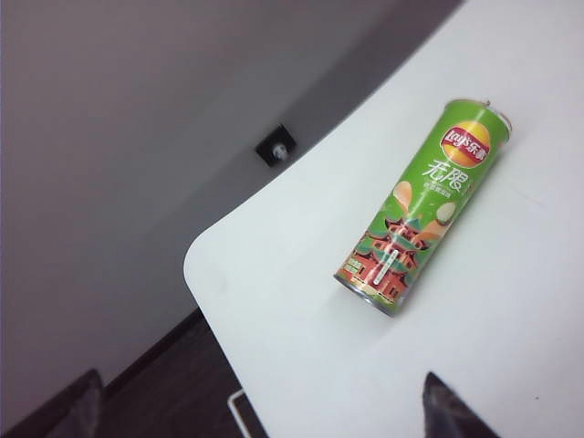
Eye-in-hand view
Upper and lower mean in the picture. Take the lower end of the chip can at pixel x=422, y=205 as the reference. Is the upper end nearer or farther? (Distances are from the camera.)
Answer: Farther
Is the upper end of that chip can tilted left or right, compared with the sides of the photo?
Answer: Right
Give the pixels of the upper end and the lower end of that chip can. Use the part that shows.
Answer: x=489, y=102 and x=363, y=298
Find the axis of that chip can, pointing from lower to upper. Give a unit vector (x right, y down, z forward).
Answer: x=0.56, y=-0.82, z=0.11
